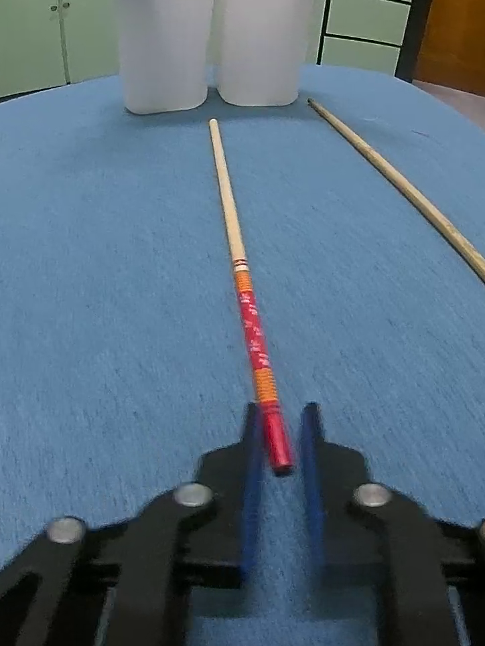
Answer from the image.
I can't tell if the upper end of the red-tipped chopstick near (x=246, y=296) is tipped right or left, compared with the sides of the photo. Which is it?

Left

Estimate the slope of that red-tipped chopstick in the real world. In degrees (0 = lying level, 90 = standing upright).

0 degrees

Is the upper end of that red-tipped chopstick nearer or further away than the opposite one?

Further away

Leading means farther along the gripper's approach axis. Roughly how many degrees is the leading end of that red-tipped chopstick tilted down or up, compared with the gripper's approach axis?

Up by 36 degrees

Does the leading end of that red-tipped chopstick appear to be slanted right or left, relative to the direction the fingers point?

Left

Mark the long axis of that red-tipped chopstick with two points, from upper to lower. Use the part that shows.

(x=212, y=119) and (x=284, y=473)

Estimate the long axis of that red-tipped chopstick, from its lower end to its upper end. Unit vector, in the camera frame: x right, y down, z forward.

[-0.15, -0.77, 0.62]

